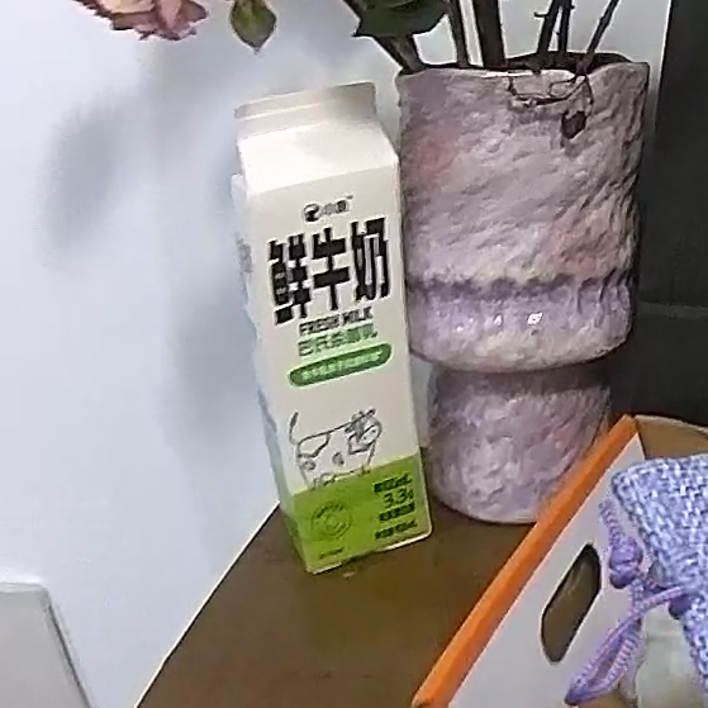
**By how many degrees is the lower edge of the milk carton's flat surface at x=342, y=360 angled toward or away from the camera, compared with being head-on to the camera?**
17° away

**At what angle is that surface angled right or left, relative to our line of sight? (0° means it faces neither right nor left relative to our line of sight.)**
14° right

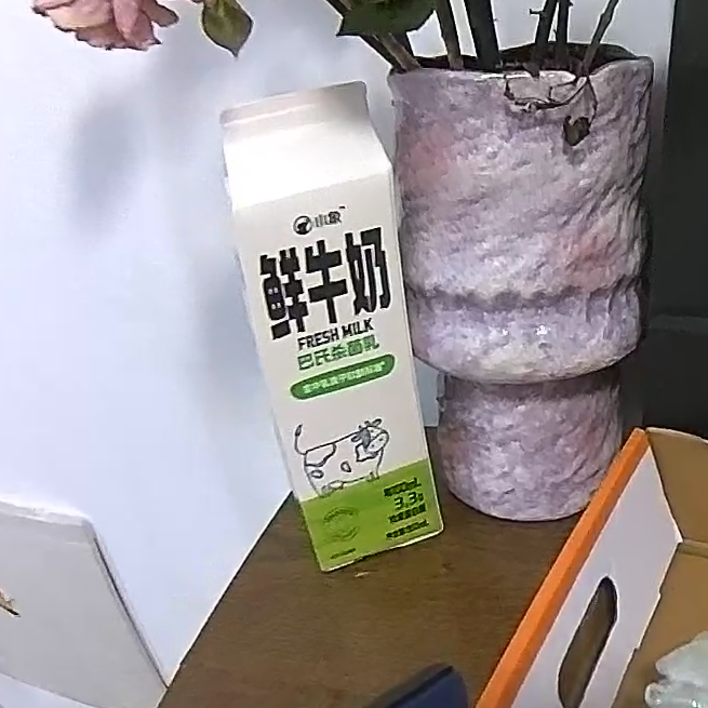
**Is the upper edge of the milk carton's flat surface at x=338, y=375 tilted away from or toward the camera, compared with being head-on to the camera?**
toward

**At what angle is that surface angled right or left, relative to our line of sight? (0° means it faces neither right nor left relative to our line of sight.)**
13° right

